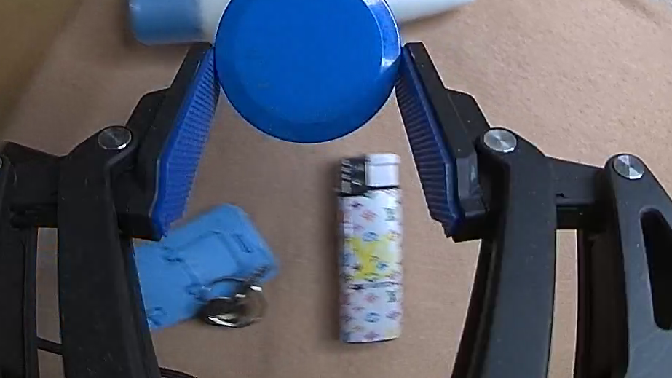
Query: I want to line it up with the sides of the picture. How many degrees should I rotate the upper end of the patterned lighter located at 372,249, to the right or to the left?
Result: Turn it 3° to the right.
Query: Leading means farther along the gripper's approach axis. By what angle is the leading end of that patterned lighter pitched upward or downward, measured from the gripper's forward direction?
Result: 46° upward.
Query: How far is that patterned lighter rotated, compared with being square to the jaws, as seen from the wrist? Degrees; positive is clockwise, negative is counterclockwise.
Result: -4
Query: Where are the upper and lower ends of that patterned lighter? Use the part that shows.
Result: 365,154 and 376,341
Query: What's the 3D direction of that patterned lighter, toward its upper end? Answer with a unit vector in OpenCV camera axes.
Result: x=-0.07, y=-1.00, z=-0.05
